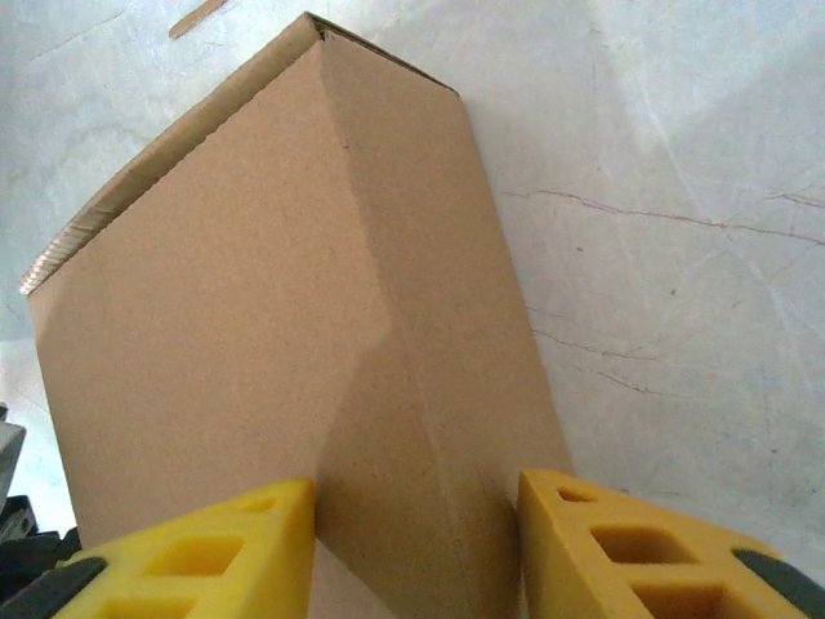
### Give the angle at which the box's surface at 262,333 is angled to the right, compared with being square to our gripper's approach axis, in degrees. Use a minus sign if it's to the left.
-36

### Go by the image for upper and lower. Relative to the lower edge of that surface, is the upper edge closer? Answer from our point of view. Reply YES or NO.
YES

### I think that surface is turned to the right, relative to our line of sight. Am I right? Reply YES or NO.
NO

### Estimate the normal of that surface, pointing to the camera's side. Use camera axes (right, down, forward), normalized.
x=-0.56, y=0.11, z=-0.82

